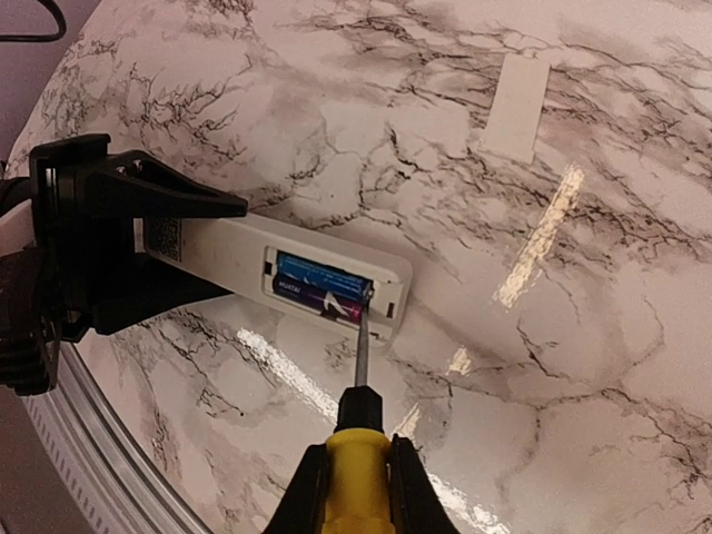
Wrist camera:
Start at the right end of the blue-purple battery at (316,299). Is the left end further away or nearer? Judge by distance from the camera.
further away

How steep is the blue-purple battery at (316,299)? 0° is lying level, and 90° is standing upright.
5°

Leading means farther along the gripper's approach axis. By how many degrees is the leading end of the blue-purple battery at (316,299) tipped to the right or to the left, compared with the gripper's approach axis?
65° left

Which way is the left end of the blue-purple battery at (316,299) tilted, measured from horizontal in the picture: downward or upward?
up

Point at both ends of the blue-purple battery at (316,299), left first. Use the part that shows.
(271,282) and (361,316)

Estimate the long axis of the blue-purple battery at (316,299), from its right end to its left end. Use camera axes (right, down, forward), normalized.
x=-0.91, y=-0.30, z=0.28

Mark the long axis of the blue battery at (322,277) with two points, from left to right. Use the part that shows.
(275,261) and (370,293)

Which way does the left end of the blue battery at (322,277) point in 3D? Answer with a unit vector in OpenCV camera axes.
x=-0.91, y=-0.29, z=0.29

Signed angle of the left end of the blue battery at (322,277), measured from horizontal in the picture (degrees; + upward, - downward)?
19

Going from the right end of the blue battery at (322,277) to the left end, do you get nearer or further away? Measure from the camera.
further away

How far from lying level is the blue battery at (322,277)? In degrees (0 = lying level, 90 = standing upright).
4°

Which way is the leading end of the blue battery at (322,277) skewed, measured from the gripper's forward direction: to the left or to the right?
left

